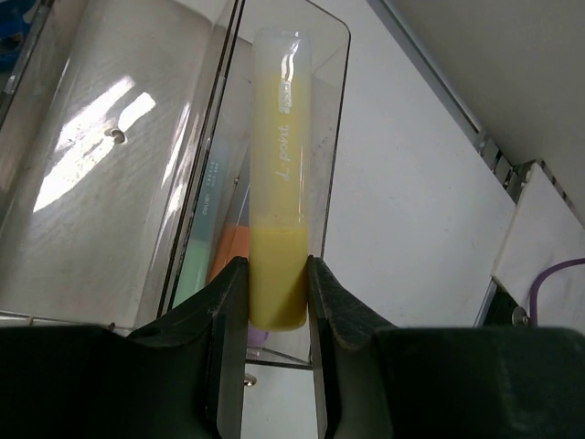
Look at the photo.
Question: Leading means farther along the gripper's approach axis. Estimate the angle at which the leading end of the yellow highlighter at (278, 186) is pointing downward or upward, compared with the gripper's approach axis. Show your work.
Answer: Ends: upper (283, 30); lower (274, 330)
Axis, lower to upper (right, down, forward): (0.03, -1.00, 0.05)
Fingers: (0.00, -0.77, 0.64)
Result: 37° upward

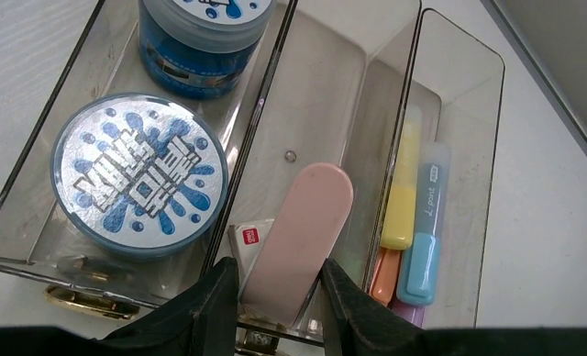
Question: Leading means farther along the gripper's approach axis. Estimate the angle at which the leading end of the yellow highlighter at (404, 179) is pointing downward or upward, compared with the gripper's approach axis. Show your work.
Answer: Ends: upper (414, 105); lower (395, 249)
Axis, lower to upper (right, down, forward): (0.25, -0.79, 0.55)
Fingers: (0.00, -0.69, 0.73)
Result: 11° upward

